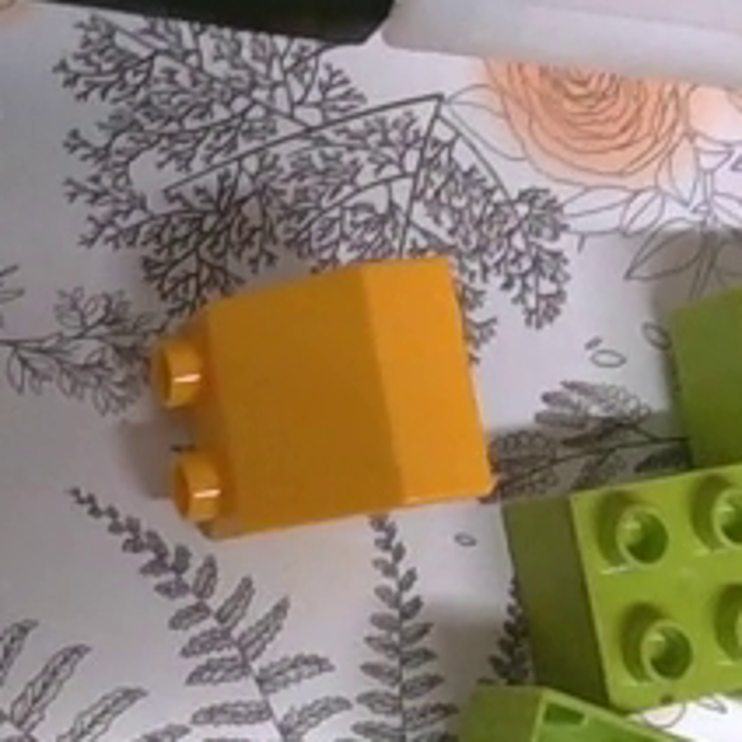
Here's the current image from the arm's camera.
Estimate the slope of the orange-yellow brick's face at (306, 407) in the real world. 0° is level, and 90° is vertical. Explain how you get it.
Normal (right, down, forward): (-0.35, -0.04, -0.94)
Up: (0.40, -0.19, -0.90)
Result: 45 degrees
